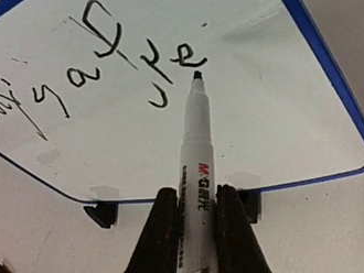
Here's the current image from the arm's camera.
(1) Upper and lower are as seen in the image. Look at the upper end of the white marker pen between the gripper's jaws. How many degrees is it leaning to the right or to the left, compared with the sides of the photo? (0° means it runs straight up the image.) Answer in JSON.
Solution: {"direction": "none", "degrees": 0}
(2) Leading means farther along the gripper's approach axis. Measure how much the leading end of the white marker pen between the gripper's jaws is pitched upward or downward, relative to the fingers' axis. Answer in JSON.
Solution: {"direction": "down", "degrees": 5}
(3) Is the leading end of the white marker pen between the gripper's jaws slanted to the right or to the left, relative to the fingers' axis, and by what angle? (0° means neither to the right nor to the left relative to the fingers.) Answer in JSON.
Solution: {"direction": "none", "degrees": 0}
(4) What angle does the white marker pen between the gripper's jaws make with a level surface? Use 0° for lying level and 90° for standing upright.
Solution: 27 deg
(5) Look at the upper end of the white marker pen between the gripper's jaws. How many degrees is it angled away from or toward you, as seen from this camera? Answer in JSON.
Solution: {"direction": "away", "degrees": 49}
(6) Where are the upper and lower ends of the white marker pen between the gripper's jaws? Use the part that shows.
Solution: 198,72 and 196,272
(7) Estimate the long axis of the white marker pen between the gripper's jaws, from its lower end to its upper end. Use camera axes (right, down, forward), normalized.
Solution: [0.04, -0.64, 0.77]
